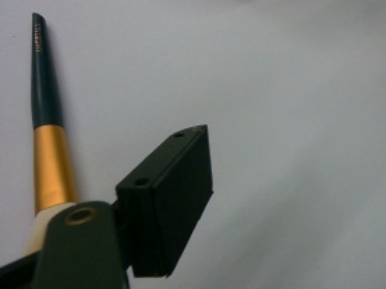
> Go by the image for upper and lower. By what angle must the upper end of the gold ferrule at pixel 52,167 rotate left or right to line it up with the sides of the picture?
Turn it 7° right.
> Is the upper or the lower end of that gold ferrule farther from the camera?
Upper.
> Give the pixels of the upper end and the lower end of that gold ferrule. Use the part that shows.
47,125 and 57,208
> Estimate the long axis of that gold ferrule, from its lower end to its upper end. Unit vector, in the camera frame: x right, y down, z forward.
[-0.31, -0.78, 0.54]
